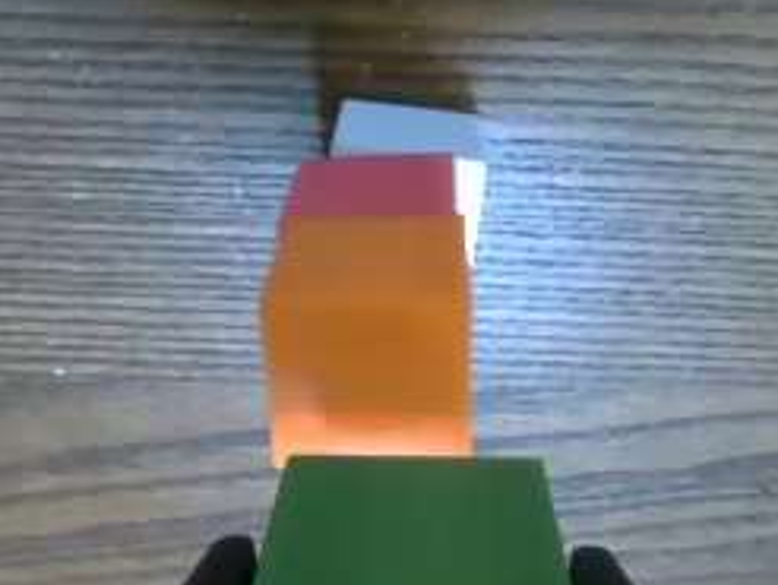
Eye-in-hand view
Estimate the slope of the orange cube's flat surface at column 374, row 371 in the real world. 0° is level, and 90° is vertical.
6°
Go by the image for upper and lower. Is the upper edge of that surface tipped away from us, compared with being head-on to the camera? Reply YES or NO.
NO
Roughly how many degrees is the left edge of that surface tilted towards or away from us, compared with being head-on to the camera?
6° away from us
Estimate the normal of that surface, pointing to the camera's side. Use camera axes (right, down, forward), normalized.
(-0.08, 0.36, -0.93)
